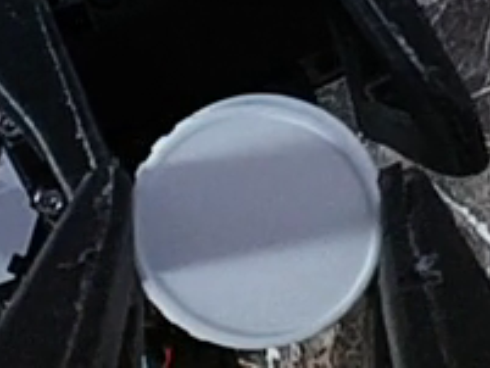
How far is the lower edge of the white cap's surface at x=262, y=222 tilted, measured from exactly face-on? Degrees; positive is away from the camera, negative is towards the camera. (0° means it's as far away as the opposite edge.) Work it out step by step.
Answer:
Normal (right, down, forward): x=-0.05, y=0.13, z=-0.99
Result: 10
